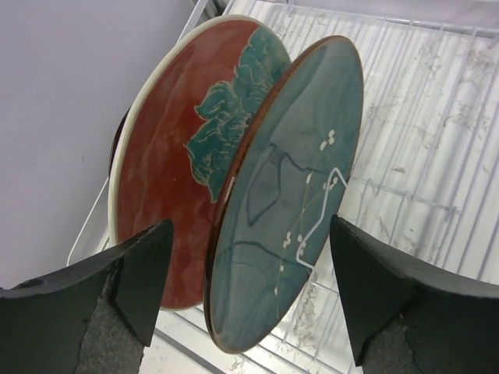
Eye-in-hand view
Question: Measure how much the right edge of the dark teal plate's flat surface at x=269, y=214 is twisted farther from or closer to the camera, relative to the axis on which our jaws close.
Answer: Farther from the camera by 57 degrees.

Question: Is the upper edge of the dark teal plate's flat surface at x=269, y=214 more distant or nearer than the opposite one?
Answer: Nearer.

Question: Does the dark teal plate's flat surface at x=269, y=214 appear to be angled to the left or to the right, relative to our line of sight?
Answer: To the right.

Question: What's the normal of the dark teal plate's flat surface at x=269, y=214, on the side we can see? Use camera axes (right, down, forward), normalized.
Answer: [0.83, 0.30, -0.47]

